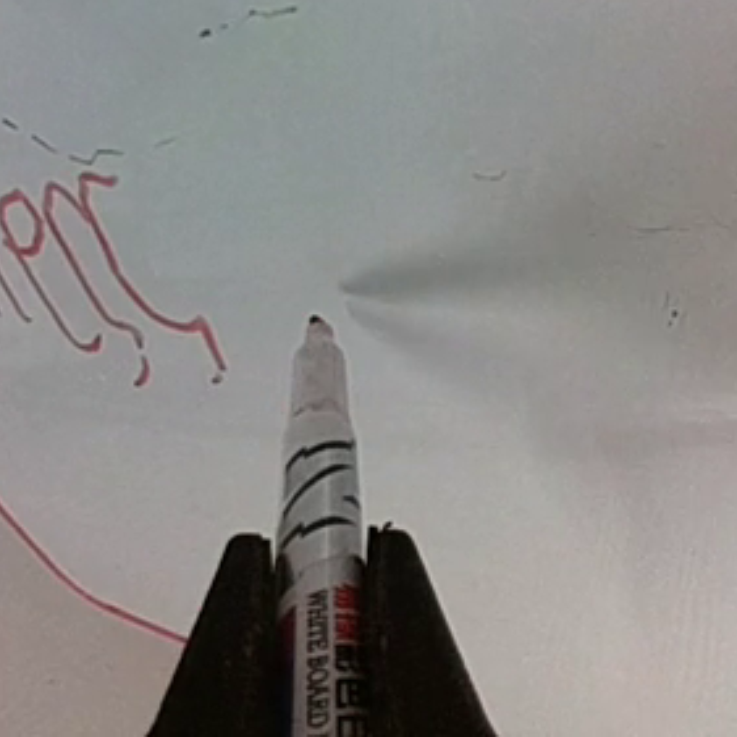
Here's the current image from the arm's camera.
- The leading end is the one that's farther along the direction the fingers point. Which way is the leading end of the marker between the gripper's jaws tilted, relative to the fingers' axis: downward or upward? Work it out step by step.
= Ends: upper (314, 318); lower (324, 736)
Axis, lower to upper (right, down, forward): [-0.06, -0.46, 0.89]
Fingers: [-0.04, -0.68, 0.73]
Result: Downward.
